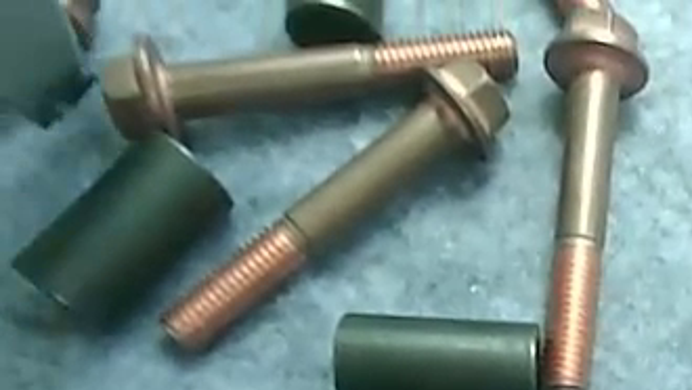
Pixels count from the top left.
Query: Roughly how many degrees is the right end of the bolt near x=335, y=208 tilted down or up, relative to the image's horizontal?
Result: Up by 39°
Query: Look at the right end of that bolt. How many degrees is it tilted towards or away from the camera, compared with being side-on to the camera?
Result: Away from the camera by 5°
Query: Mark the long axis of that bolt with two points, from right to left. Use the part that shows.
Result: x=494, y=81 and x=171, y=339
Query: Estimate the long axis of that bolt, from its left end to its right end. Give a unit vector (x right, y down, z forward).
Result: [0.77, -0.64, 0.09]
